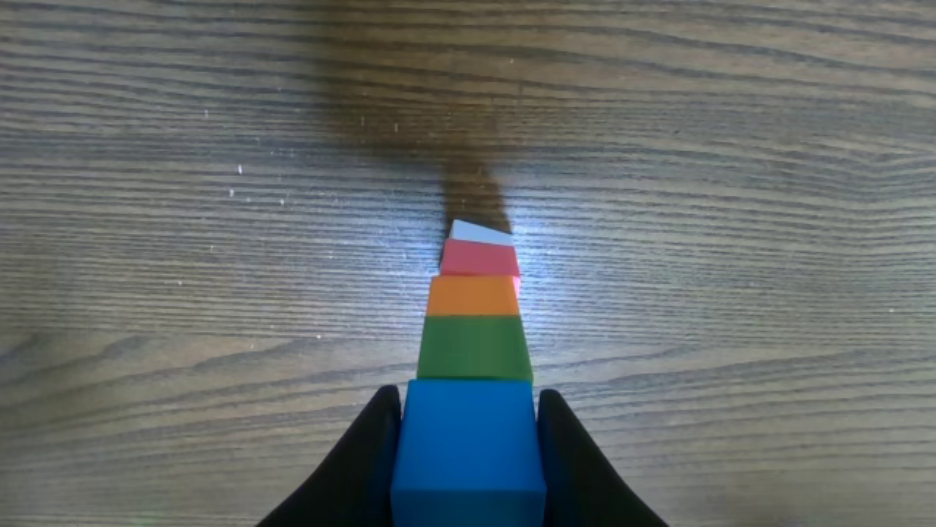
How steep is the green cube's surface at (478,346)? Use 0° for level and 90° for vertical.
89 degrees

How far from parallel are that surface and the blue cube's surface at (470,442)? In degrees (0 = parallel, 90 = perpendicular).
10 degrees

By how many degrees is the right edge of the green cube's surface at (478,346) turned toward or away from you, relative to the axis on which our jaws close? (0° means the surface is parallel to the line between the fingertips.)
toward me by 1 degree

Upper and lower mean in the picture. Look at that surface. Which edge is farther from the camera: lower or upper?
the upper edge

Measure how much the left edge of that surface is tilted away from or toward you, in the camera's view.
toward me by 2 degrees

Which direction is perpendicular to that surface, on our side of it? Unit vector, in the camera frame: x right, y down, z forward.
(0.01, -0.92, -0.40)

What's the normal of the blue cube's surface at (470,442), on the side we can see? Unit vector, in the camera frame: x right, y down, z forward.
(-0.01, -0.84, -0.55)

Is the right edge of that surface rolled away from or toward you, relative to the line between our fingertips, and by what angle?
toward me by 2 degrees

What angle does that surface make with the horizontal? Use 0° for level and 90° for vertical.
80 degrees

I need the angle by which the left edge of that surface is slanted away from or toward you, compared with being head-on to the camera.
away from me by 1 degree

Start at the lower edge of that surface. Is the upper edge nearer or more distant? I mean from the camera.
more distant

